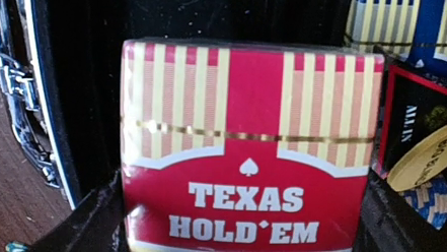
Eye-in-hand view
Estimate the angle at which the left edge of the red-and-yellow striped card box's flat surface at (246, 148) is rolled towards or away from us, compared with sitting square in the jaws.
2° towards
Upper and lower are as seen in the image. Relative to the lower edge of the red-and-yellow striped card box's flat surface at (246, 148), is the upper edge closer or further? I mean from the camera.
closer
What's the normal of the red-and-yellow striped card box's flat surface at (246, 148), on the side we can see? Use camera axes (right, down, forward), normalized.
[-0.02, 0.23, -0.97]
